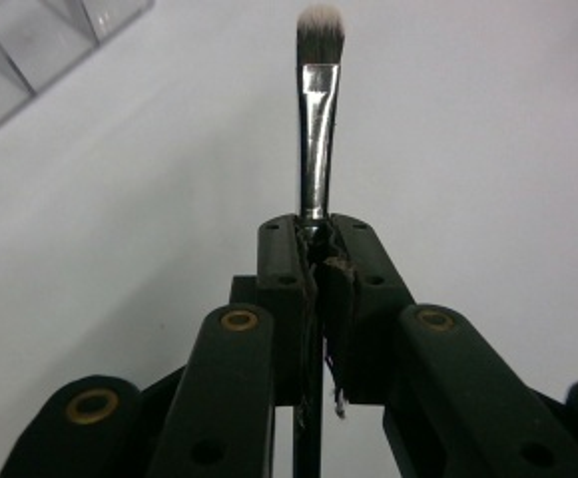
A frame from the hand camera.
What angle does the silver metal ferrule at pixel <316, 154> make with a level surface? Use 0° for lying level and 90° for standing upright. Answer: 27 degrees.
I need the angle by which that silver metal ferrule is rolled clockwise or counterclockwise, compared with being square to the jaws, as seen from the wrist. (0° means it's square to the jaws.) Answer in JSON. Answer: {"direction": "clockwise", "degrees": 1}
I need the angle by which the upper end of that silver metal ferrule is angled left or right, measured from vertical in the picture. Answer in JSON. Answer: {"direction": "right", "degrees": 2}
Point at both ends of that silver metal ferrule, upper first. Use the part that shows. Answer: <320, 64> and <312, 238>
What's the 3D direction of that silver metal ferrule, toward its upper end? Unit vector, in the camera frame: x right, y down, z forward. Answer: x=0.03, y=-0.98, z=-0.17
